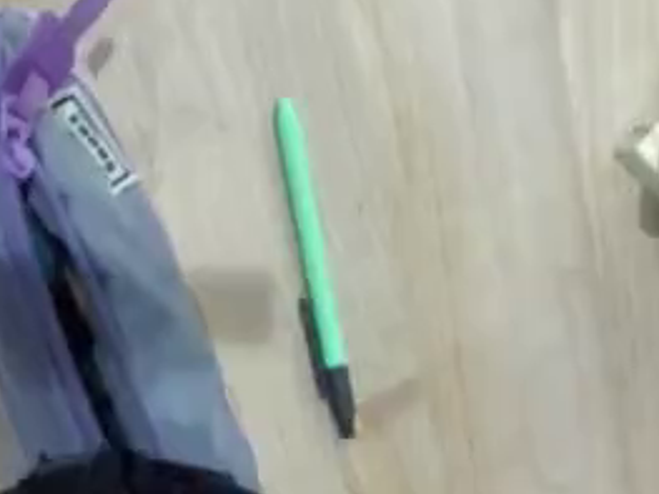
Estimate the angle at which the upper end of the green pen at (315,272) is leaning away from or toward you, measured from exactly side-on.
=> toward me by 5°
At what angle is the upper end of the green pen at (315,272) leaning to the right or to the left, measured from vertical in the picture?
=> to the left by 10°
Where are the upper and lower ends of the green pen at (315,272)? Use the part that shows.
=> (285,98) and (343,438)
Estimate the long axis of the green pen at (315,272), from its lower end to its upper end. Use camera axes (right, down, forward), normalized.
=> (-0.18, -0.98, -0.05)
